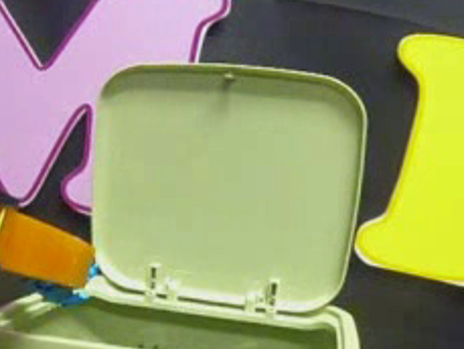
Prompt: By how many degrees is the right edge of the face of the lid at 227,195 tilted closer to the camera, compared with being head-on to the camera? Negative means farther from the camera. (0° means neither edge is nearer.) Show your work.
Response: Normal (right, down, forward): [-0.18, 0.04, -0.98]
Result: 11

